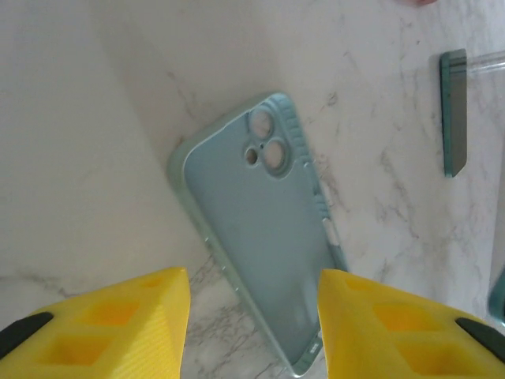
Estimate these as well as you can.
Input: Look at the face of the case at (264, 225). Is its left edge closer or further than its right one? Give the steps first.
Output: Normal (right, down, forward): (0.69, 0.06, -0.72)
Result: closer
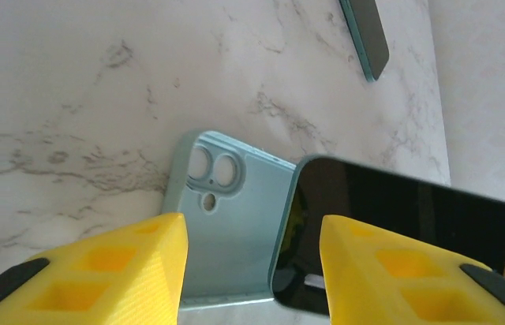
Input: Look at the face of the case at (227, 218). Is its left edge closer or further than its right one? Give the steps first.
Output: Normal (right, down, forward): (0.75, -0.04, -0.67)
Result: closer
